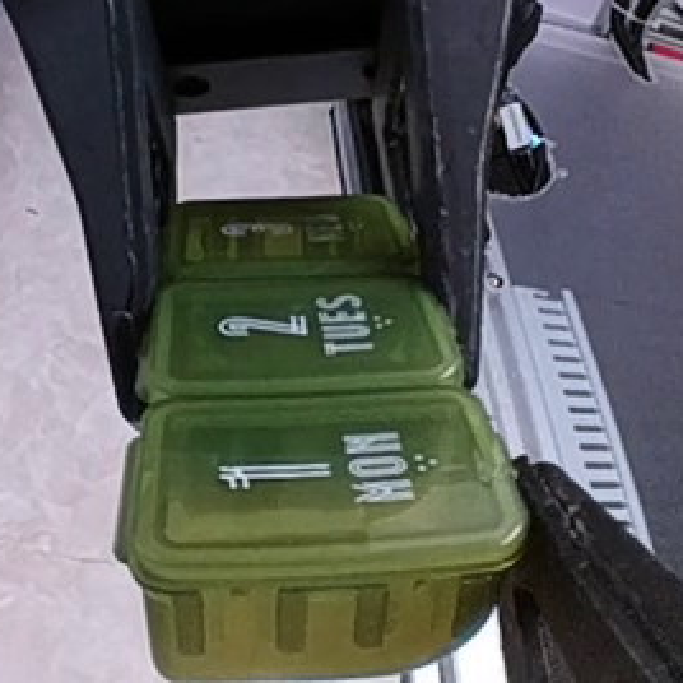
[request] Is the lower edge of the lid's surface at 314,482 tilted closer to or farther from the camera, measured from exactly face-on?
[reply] closer
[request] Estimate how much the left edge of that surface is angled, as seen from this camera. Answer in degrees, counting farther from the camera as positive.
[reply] -1
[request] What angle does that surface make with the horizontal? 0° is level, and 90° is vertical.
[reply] 23 deg
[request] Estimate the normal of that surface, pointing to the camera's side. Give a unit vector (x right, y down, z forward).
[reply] (0.02, -0.80, -0.59)
